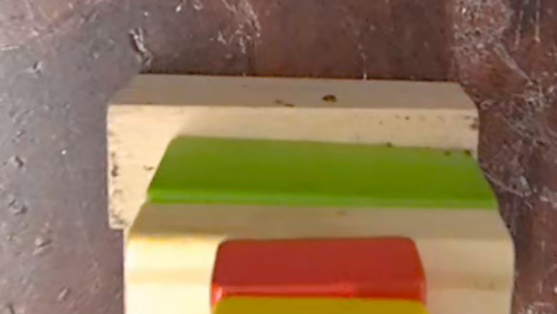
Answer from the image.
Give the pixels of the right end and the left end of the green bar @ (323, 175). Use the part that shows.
(495, 182) and (149, 167)
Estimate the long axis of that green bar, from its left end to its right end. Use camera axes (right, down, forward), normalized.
x=1.00, y=0.05, z=-0.04
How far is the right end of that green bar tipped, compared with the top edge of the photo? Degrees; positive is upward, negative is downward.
-2
